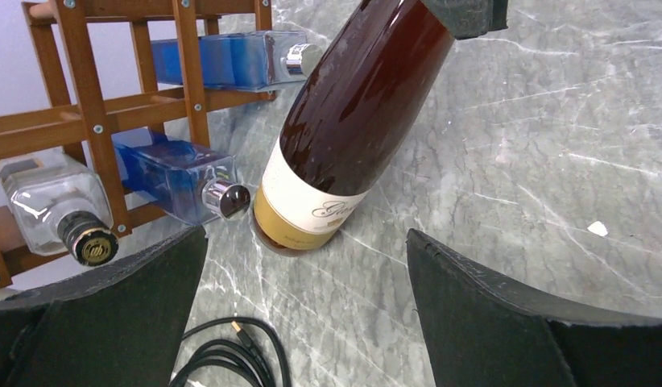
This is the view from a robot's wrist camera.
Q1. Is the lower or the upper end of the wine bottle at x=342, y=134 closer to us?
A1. upper

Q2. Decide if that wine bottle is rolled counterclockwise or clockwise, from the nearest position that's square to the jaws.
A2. CW

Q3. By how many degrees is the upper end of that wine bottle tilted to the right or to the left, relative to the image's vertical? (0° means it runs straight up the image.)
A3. right by 31°

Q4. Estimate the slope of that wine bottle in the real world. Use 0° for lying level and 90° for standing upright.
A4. 32°

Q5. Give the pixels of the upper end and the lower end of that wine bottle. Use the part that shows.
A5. x=421, y=1 and x=273, y=250

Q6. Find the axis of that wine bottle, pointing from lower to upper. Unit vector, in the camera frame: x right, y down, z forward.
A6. (0.44, -0.67, -0.60)

